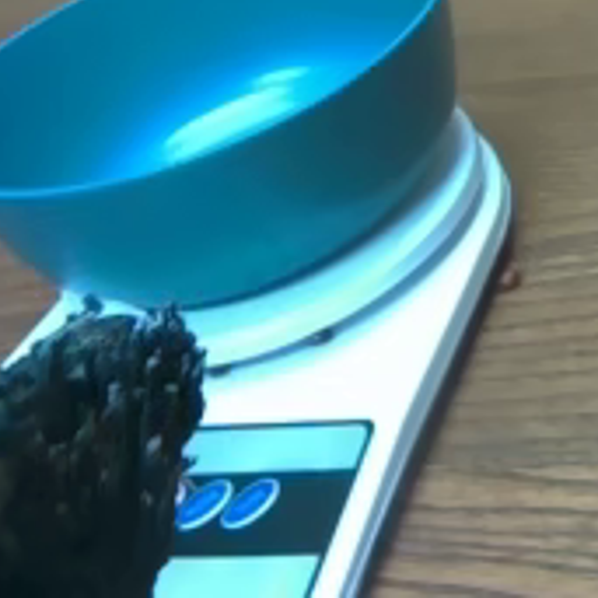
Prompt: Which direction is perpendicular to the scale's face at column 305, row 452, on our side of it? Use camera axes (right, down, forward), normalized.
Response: [-0.38, -0.67, -0.63]

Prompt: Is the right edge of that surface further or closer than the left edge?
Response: closer

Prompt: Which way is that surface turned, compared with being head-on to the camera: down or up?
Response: up

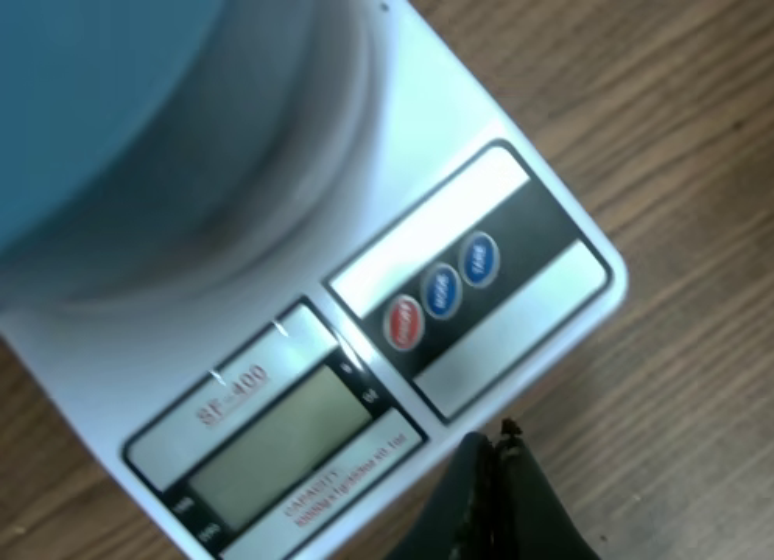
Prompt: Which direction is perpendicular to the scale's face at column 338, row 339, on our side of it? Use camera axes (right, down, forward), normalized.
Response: [-0.14, -0.01, -0.99]

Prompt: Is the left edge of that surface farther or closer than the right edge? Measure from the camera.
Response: farther

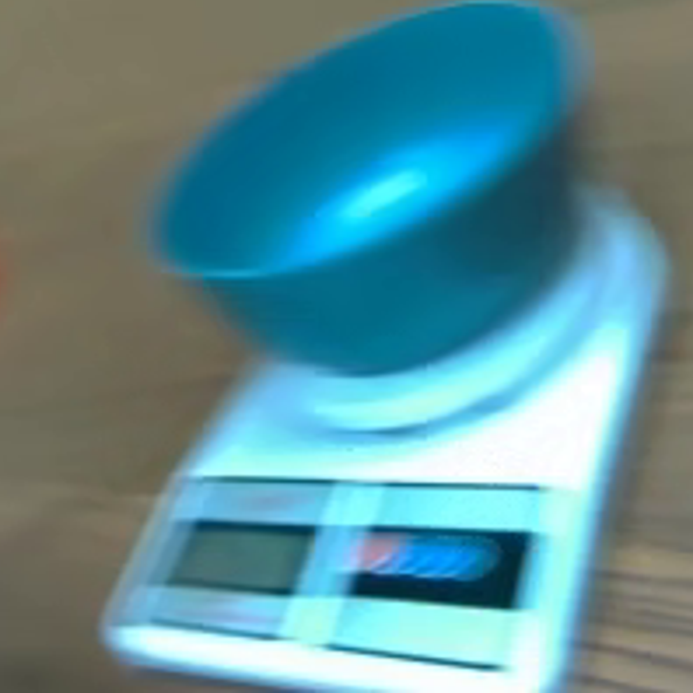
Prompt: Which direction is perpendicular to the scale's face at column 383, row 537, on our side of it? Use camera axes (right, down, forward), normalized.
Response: [-0.46, -0.66, -0.60]

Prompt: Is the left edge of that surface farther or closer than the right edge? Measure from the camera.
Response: farther

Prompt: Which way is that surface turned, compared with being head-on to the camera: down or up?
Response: up

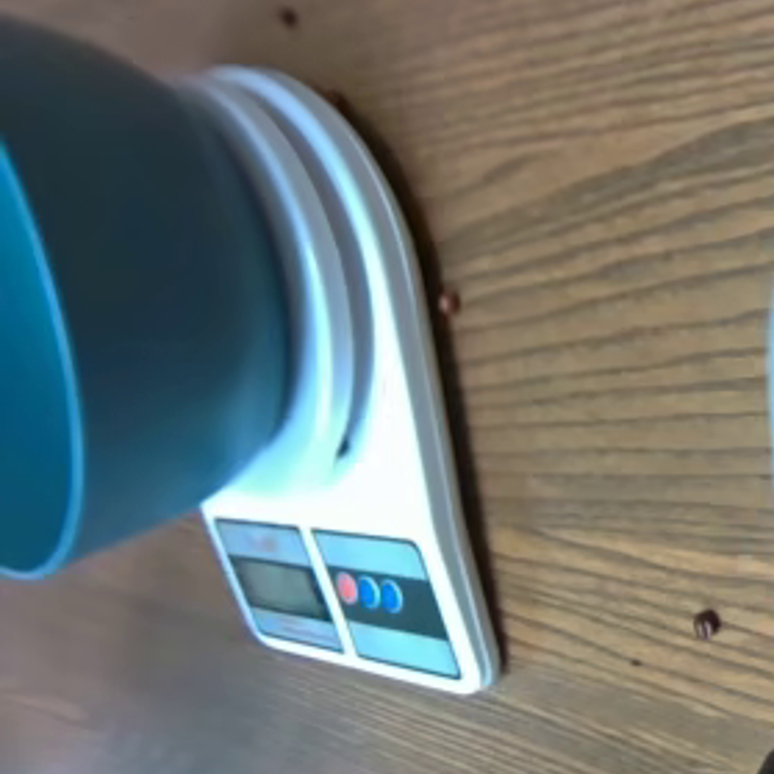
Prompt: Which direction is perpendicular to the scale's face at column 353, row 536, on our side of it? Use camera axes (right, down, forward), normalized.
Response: [-0.81, 0.25, -0.53]

